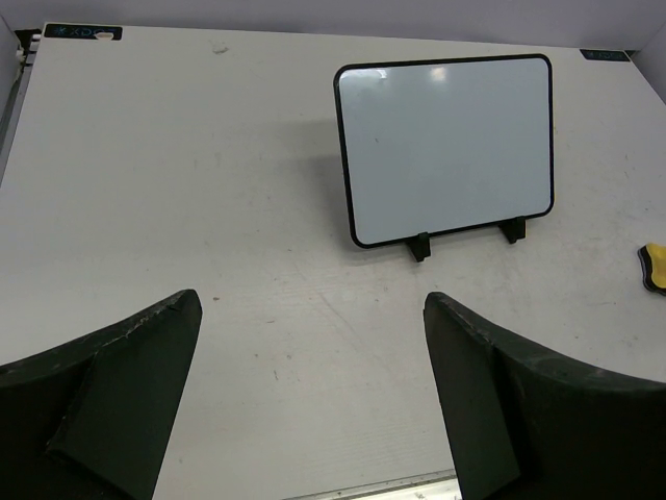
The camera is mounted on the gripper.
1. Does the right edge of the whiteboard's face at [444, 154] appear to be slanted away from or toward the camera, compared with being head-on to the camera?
Away from the camera.
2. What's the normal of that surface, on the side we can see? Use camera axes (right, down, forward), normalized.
[0.29, 0.16, -0.94]
